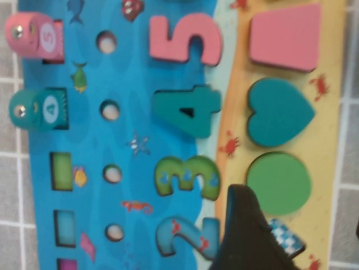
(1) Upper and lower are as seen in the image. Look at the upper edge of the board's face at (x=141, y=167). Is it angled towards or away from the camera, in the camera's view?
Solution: towards the camera
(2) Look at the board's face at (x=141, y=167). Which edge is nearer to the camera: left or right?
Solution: the right edge
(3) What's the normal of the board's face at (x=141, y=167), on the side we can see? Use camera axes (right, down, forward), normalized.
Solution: [-0.18, 0.14, -0.97]
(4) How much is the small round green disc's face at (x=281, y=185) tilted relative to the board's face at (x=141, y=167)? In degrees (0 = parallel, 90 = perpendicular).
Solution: 2 deg
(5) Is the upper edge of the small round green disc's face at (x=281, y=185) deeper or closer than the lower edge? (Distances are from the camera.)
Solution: closer
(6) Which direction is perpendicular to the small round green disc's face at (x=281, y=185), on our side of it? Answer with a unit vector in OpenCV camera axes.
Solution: [-0.16, 0.11, -0.98]
